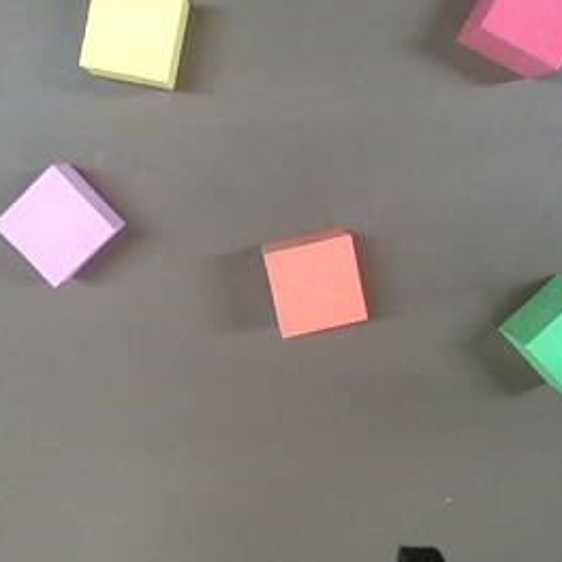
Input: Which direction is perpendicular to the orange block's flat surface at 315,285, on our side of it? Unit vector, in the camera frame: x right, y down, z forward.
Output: [0.06, 0.14, -0.99]
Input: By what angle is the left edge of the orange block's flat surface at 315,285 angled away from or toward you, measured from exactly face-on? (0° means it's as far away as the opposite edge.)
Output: 6 degrees toward
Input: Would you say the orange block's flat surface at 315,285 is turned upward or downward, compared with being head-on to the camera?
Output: down
